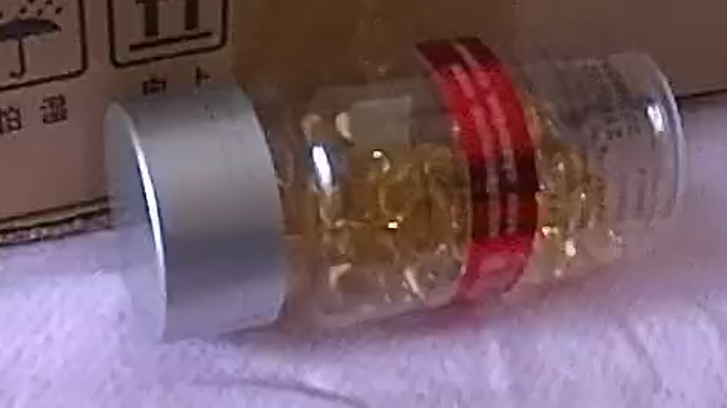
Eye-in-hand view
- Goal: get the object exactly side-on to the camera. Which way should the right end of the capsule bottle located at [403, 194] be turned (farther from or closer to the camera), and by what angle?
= turn it closer to the camera by 20°
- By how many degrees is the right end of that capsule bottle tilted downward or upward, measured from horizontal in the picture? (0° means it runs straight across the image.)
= up by 12°
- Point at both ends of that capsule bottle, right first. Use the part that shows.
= [684, 136] and [121, 255]
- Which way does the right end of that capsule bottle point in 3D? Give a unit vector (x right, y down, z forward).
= x=0.94, y=-0.20, z=0.28
